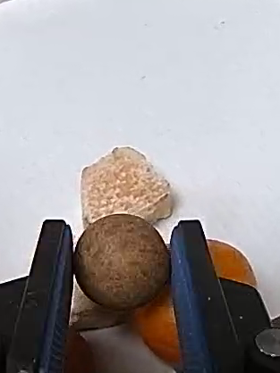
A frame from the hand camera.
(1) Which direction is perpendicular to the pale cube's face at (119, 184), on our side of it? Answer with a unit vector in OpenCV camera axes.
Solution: (0.24, -0.43, -0.87)
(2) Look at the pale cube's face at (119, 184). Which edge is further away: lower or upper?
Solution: upper
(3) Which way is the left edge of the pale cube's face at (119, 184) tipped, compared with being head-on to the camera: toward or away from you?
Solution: toward
